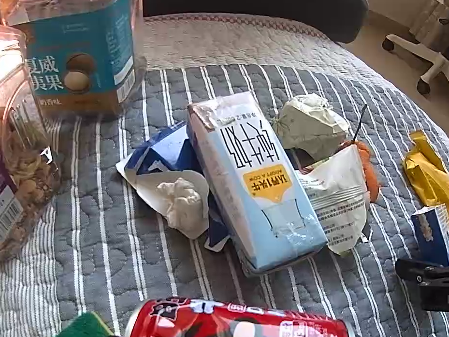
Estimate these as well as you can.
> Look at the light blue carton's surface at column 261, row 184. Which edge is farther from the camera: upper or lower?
upper
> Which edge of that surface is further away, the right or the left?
right
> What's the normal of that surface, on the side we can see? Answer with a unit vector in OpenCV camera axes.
(0.11, -0.47, -0.88)
